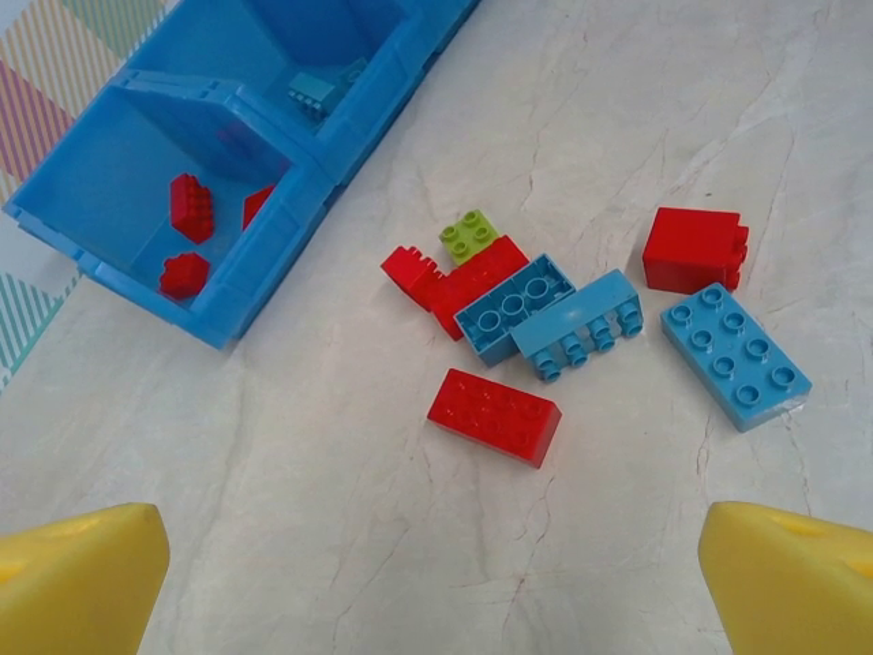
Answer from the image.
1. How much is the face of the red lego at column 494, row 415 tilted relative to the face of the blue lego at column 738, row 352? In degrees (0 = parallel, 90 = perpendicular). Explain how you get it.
Normal (right, down, forward): x=-0.41, y=-0.43, z=-0.81
Other normal: x=-0.44, y=-0.43, z=-0.79
Result: 2 degrees
